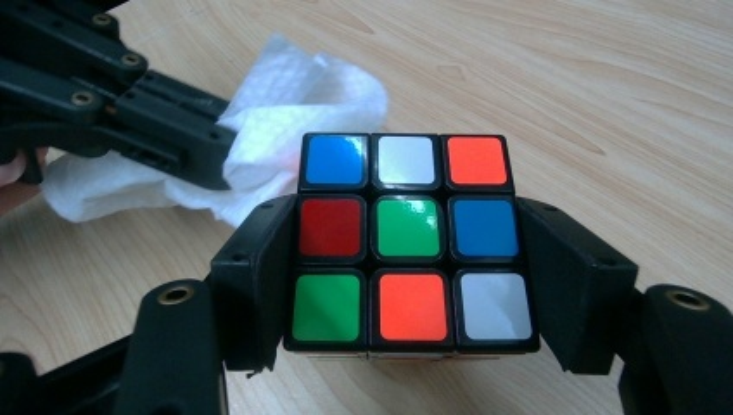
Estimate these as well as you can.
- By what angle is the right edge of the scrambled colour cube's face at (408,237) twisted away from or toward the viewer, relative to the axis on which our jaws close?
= 0°
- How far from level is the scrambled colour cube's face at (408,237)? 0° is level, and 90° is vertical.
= 12°
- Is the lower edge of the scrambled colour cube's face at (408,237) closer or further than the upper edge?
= closer
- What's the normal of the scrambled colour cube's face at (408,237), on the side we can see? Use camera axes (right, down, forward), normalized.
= x=0.01, y=-0.41, z=-0.91
